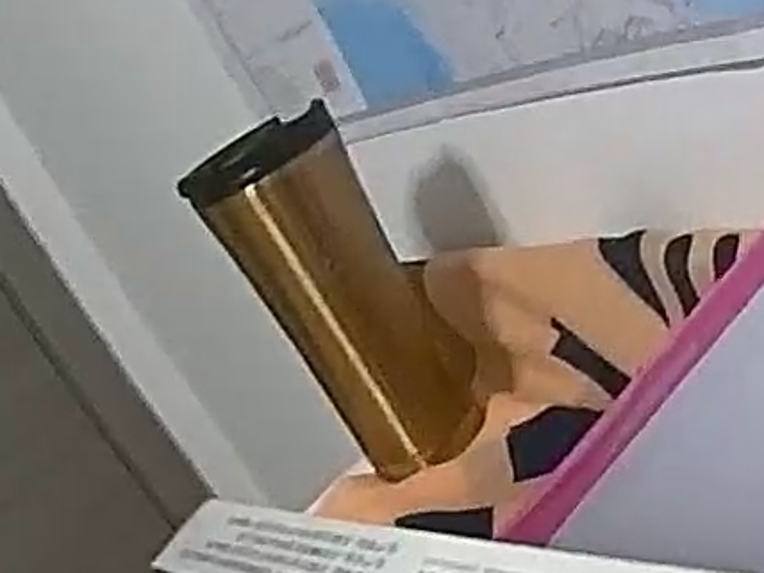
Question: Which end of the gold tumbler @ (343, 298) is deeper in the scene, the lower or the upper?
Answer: the lower end

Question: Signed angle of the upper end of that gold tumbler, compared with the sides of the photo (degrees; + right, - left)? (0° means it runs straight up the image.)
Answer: -30

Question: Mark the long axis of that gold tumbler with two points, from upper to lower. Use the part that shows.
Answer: (250, 129) and (440, 465)

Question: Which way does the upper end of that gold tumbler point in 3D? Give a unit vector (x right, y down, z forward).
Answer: [-0.46, -0.82, -0.34]

